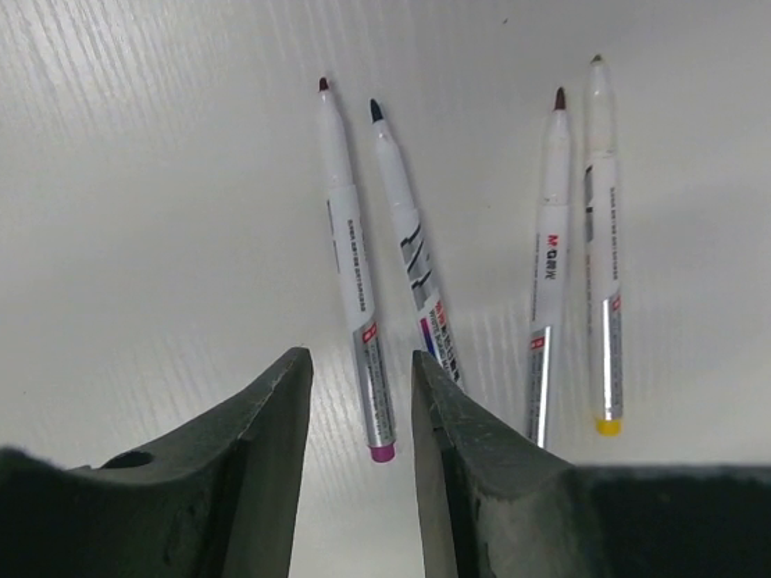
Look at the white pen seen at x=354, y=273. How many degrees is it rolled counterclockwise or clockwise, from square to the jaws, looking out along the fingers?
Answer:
CCW by 9°
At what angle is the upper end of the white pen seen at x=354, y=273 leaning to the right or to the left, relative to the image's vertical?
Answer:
left by 9°
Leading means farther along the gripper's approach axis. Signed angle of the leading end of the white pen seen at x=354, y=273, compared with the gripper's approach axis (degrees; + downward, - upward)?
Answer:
-56
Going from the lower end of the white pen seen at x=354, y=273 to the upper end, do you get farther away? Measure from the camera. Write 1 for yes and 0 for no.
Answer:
0
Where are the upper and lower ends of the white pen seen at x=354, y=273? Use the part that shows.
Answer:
x=322, y=78 and x=384, y=462
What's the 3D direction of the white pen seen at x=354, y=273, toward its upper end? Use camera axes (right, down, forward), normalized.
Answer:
[-0.14, -0.96, -0.25]
